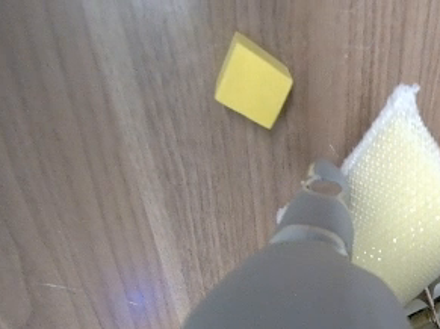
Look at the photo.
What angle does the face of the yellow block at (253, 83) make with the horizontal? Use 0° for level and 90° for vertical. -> 4°
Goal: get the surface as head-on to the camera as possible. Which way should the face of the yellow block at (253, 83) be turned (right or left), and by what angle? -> Turn it 2° right
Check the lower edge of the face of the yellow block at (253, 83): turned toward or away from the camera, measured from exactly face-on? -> Away
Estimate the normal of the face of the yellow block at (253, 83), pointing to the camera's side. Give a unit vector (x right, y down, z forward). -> [-0.11, 0.39, -0.91]
